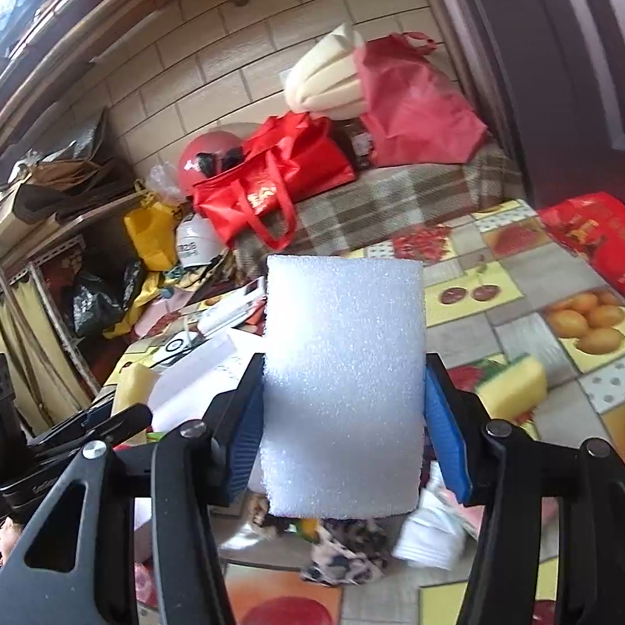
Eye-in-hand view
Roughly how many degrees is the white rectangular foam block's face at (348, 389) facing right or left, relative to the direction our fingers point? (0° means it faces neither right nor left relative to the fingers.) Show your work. Normal (right, down, forward): [-0.06, -0.15, -0.99]
Fingers: [0.09, -0.37, 0.93]
Result: 2 deg right.
